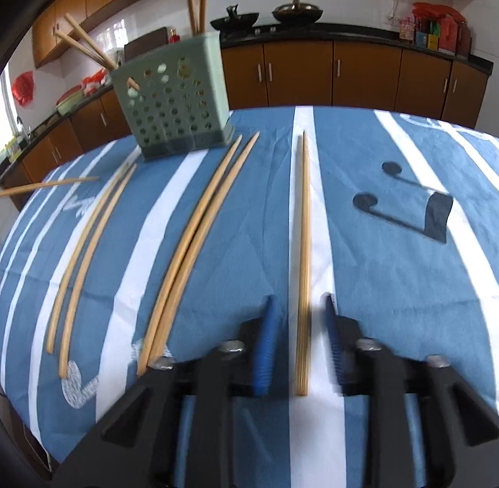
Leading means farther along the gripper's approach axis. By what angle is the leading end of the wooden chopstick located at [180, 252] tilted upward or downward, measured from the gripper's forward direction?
38 degrees up
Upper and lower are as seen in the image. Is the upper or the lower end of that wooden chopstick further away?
upper
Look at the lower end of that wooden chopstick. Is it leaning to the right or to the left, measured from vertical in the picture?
left
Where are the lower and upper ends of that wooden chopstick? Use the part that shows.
[140, 376] and [242, 136]
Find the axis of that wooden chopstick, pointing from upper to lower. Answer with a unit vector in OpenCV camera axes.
x=-0.22, y=0.79, z=-0.57
